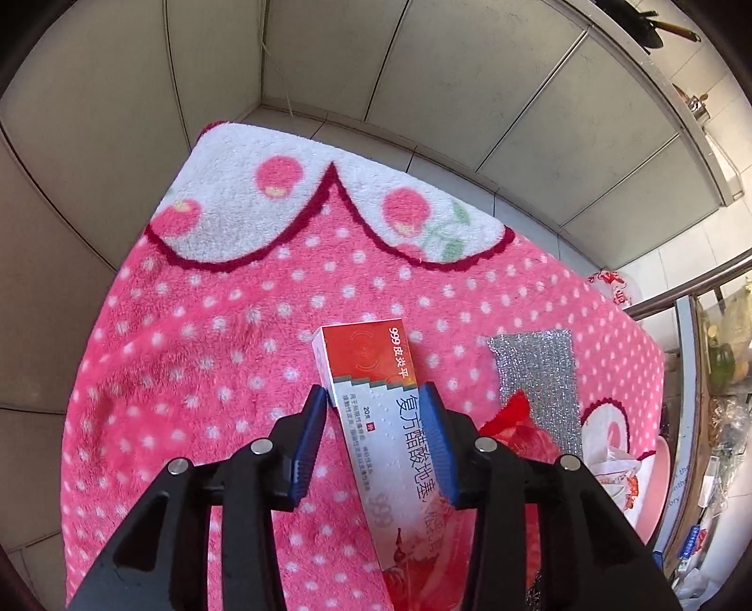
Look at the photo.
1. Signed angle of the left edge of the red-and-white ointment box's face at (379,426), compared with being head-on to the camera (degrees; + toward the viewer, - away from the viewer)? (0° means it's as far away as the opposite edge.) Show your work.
Normal (right, down, forward): x=0.30, y=-0.34, z=-0.89
Result: 18
